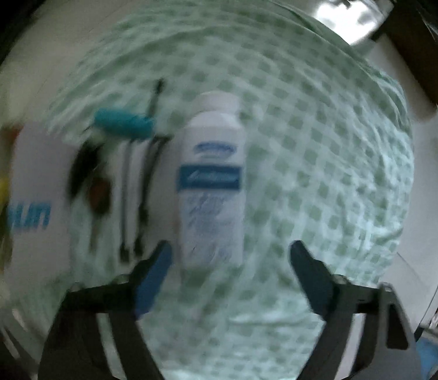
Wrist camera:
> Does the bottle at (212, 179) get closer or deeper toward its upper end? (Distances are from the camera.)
deeper
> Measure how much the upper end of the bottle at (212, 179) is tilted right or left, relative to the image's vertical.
right by 2 degrees
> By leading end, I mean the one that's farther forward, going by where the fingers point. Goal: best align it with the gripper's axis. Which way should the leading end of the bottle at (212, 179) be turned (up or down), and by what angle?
turn it down by 70 degrees
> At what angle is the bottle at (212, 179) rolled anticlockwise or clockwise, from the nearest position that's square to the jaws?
clockwise by 1 degree
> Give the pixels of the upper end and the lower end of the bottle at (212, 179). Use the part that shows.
(217, 91) and (211, 268)
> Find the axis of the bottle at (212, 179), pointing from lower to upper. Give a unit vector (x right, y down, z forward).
x=0.03, y=-0.99, z=0.12
